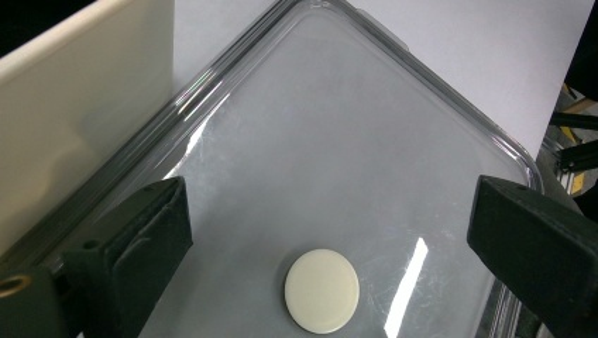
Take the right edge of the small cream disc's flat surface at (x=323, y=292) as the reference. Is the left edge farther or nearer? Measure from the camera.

nearer

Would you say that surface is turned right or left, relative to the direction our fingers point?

right

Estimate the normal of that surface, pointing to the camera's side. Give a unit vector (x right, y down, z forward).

[0.33, -0.28, -0.90]

